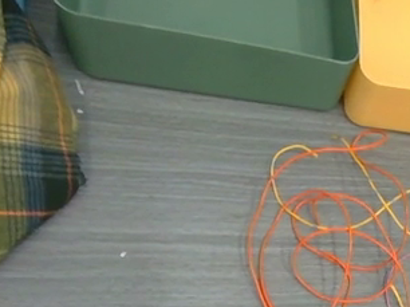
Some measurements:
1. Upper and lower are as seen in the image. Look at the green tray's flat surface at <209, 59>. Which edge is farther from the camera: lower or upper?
lower
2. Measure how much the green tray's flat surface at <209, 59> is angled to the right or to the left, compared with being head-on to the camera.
5 degrees left
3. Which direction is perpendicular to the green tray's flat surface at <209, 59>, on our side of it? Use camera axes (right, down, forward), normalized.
x=-0.04, y=0.87, z=-0.49
